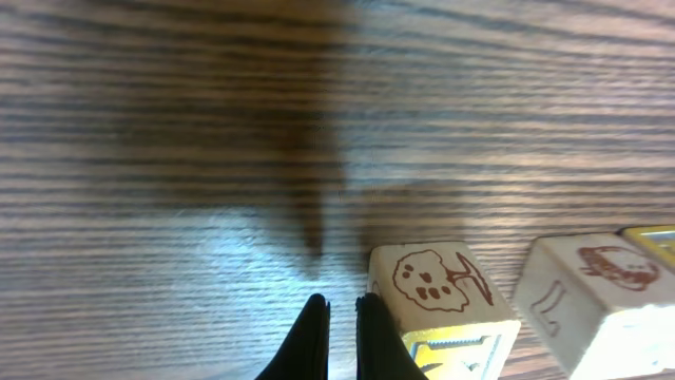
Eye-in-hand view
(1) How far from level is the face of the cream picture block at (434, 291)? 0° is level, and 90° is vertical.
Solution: 81 deg
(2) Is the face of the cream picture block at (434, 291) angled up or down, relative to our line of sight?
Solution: up
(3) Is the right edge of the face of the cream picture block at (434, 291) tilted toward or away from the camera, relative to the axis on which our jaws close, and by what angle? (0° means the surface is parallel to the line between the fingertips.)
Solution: away by 3 deg
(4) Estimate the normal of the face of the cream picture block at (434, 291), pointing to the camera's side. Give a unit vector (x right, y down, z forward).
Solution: [0.06, -0.79, -0.61]
